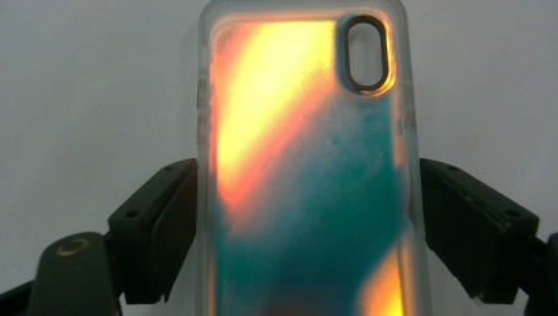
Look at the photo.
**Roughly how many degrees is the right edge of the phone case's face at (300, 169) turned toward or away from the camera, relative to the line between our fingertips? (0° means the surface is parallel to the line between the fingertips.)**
0°

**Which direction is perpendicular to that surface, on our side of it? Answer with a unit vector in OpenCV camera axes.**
[0.01, -0.13, -0.99]

